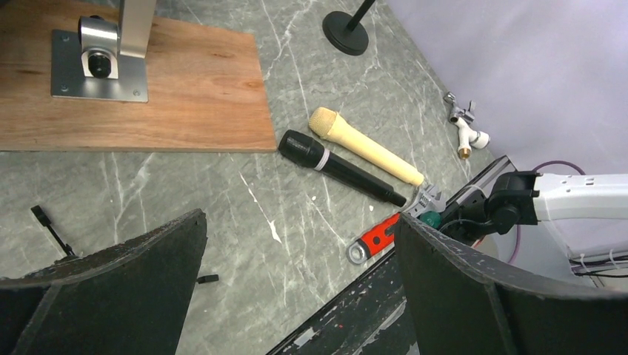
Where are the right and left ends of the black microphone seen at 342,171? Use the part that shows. 404,204 and 281,139
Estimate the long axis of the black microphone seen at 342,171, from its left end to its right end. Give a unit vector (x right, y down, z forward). (0.83, 0.42, 0.37)
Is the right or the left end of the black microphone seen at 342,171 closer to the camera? Left
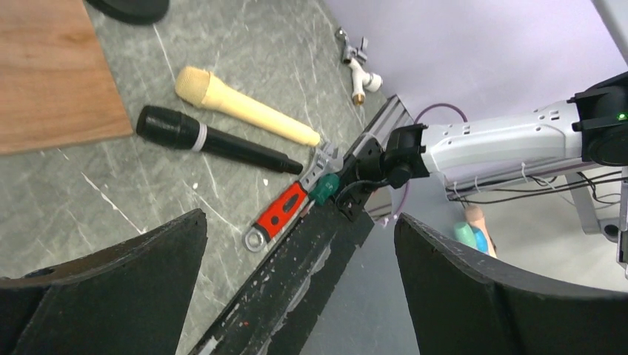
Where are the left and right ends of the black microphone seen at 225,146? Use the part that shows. 138,120 and 302,169
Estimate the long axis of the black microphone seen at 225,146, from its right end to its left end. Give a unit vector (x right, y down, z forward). (-0.71, -0.20, -0.67)
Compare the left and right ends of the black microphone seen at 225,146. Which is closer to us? Left
